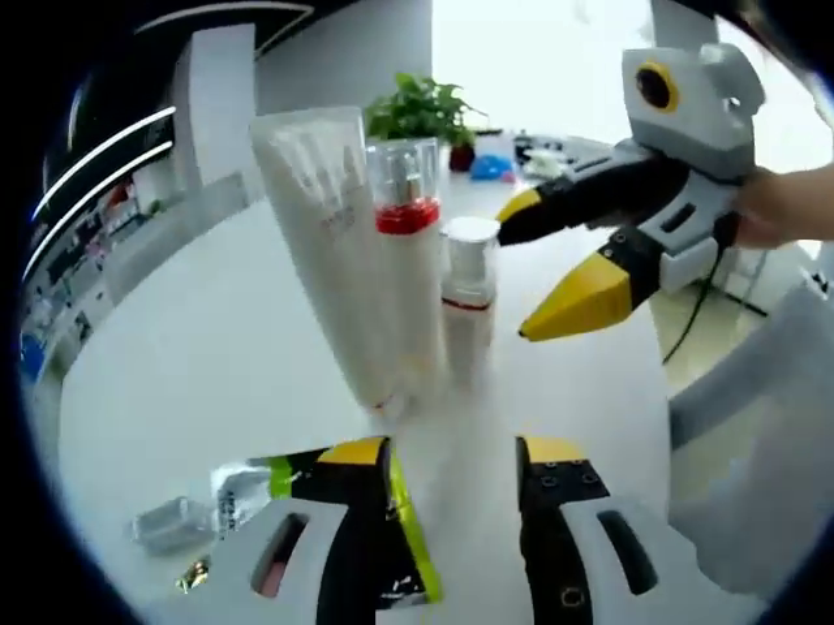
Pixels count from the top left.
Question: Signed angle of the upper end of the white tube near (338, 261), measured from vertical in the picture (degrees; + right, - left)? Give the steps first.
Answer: Ends: upper (312, 101); lower (387, 418)
Result: -13

